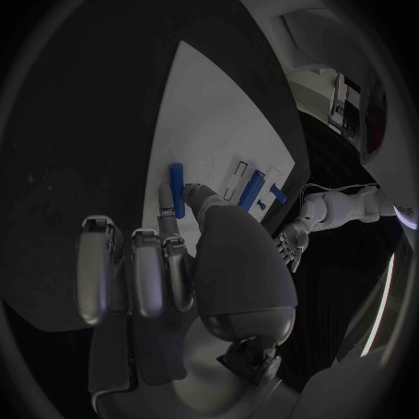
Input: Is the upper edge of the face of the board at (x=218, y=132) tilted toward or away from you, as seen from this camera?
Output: toward
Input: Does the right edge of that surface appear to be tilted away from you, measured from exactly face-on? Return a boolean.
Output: true
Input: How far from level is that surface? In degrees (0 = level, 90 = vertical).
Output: 1 degree
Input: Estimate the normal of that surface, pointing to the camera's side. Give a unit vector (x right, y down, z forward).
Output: [0.54, 0.61, -0.57]
